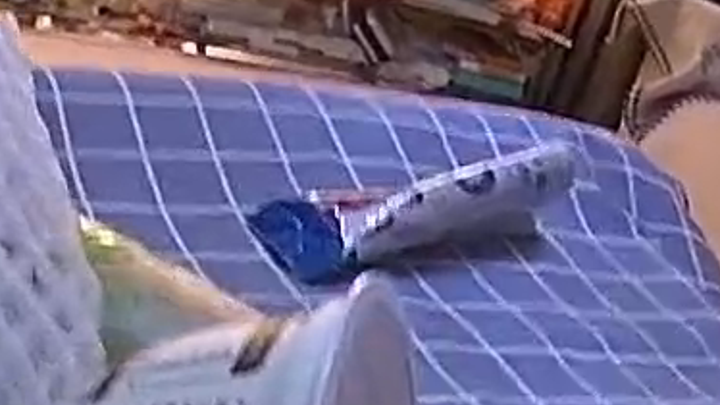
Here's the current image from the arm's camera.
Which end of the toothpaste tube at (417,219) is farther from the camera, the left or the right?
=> Right
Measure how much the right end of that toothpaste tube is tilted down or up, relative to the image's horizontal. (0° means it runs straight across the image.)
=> 15° up
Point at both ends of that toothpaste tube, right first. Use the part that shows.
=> (577,179) and (258,264)
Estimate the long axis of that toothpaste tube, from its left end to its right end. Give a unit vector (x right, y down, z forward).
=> [0.78, -0.21, 0.59]
